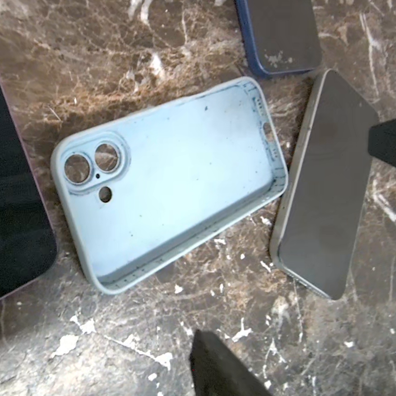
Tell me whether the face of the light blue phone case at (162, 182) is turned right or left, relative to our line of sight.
right
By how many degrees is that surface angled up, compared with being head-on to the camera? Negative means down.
7
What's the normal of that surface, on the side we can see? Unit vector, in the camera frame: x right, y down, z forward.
(0.67, -0.06, -0.74)
